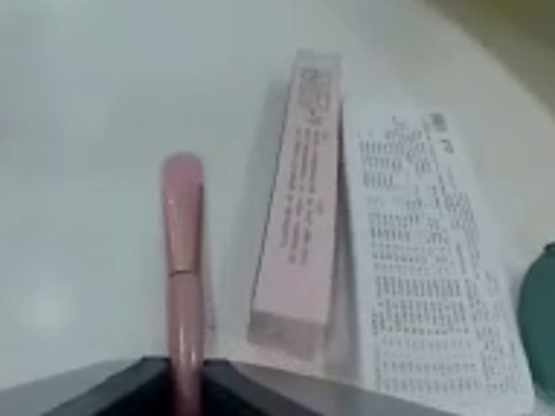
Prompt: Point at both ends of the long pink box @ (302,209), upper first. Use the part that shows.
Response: (313,54) and (283,368)

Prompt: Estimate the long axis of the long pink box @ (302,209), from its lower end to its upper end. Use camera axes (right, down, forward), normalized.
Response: x=0.11, y=-0.80, z=0.60

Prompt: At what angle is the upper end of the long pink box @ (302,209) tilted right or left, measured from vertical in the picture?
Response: 5° right

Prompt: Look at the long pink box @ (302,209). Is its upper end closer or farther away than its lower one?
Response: Farther away

